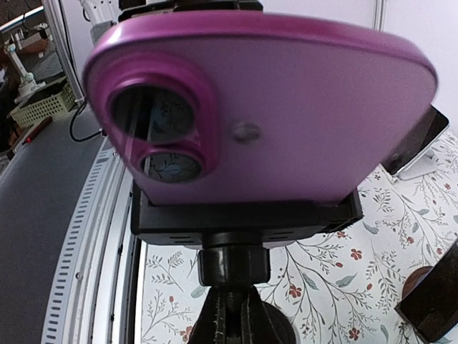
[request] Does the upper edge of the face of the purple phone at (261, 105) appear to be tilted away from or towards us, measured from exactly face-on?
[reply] towards
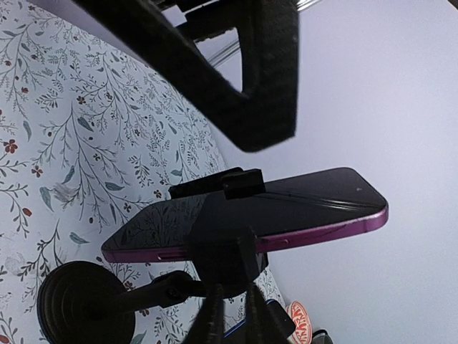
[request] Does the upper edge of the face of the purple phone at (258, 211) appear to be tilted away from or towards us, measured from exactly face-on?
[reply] away
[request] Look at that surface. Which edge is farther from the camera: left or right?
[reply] left
